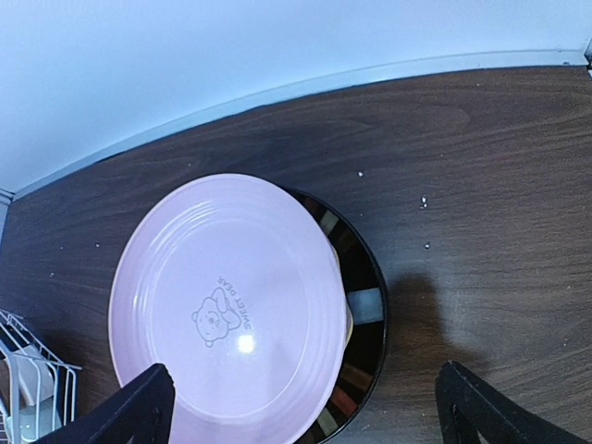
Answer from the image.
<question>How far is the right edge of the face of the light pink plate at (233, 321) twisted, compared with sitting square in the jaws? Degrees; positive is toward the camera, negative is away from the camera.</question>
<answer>22</answer>
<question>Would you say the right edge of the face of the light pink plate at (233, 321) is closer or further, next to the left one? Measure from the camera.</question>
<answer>closer</answer>
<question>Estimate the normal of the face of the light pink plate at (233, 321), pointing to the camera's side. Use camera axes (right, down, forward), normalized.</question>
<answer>(-0.40, -0.24, -0.89)</answer>
